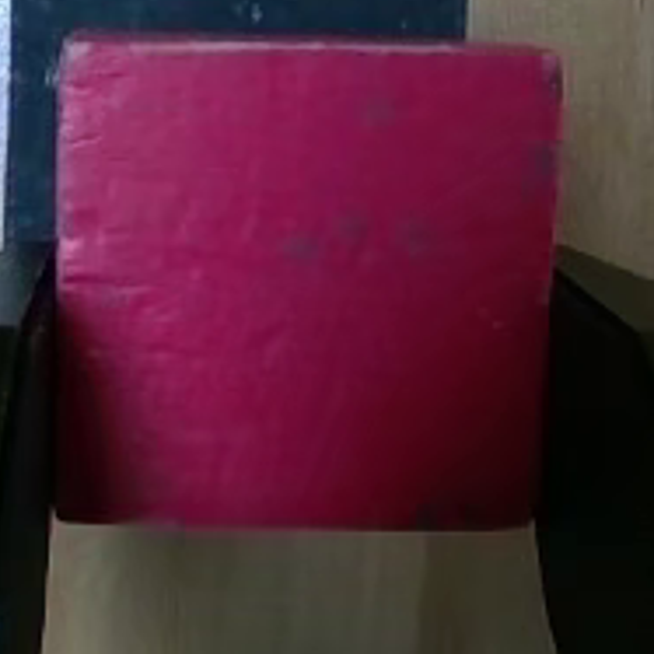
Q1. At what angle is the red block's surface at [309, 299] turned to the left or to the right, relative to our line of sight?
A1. to the right by 6 degrees

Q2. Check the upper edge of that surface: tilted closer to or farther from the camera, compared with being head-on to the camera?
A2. closer to the camera

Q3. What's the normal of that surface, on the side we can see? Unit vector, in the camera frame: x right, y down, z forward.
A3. x=0.11, y=0.17, z=-0.98

